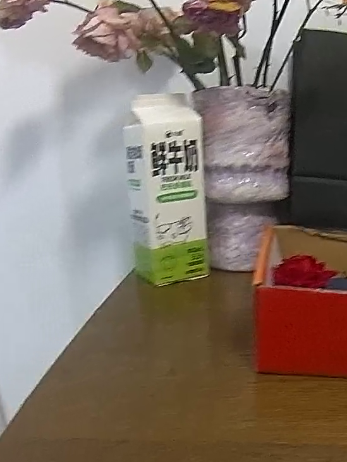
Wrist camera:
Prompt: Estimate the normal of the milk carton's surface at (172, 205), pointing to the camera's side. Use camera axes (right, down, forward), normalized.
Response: x=0.40, y=0.15, z=-0.91

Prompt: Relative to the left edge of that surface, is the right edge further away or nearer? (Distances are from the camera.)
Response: further away

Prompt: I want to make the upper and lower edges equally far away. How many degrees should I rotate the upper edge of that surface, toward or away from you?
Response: turn it away from me by 6 deg

